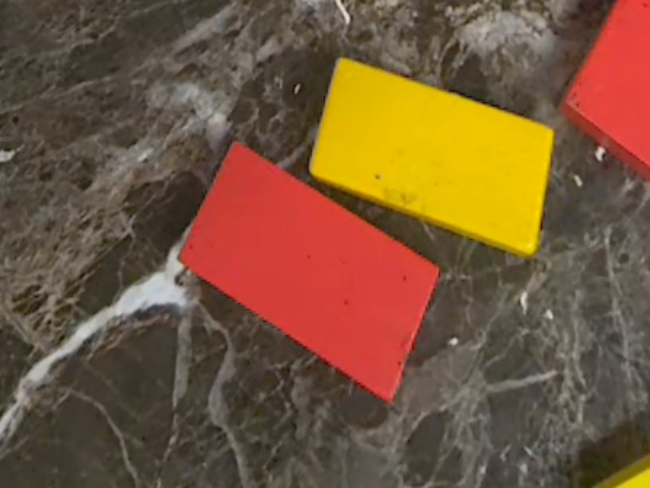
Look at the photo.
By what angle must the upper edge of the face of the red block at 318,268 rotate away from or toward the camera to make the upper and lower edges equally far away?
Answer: turn it toward the camera by 2°
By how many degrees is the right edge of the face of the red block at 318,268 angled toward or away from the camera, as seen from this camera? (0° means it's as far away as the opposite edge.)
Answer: toward the camera by 4°
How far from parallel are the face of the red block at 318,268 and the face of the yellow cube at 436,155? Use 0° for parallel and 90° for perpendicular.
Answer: 0°
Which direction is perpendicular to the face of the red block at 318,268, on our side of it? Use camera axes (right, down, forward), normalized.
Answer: x=-0.06, y=-0.04, z=-1.00
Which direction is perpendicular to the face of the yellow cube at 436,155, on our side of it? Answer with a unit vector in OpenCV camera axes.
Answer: x=-0.06, y=-0.05, z=-1.00
